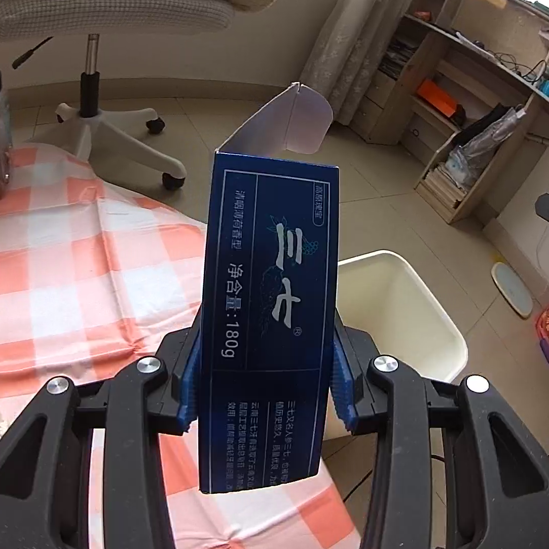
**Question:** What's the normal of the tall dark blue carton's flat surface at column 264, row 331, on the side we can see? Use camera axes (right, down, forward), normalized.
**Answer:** (0.20, 0.04, -0.98)

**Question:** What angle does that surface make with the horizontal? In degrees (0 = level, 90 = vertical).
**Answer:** 38°.

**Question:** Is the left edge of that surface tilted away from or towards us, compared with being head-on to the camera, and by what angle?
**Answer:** Towards by 10°.

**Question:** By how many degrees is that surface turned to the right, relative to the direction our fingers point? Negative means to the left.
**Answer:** 10

